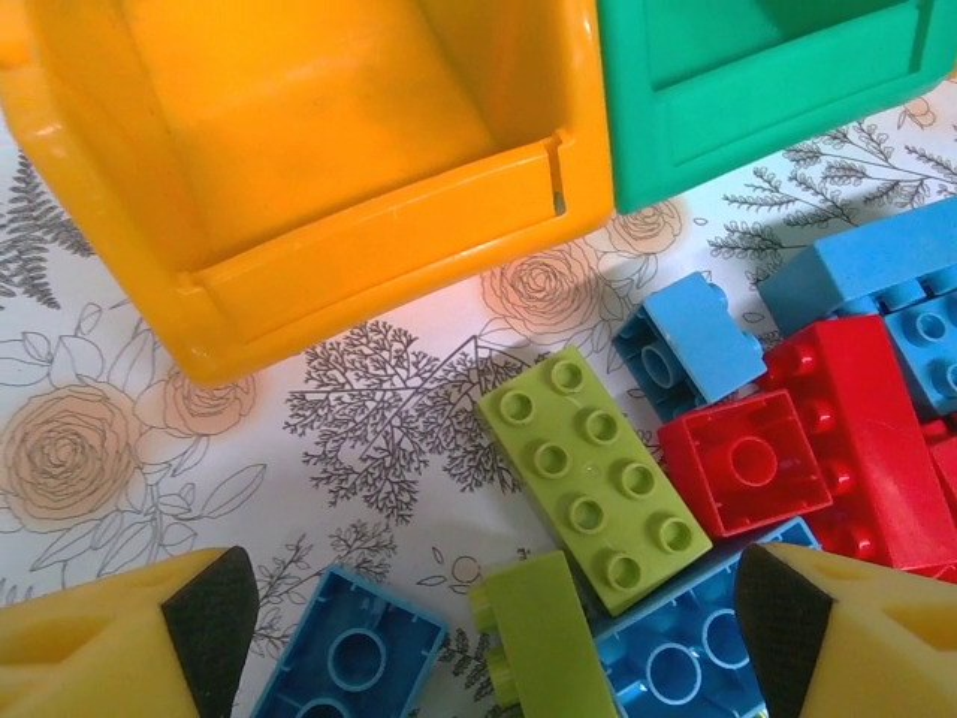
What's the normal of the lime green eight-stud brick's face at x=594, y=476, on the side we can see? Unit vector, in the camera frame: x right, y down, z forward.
x=0.02, y=-0.30, z=-0.95

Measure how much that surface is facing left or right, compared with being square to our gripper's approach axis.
4 degrees right

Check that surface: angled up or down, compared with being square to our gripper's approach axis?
Up

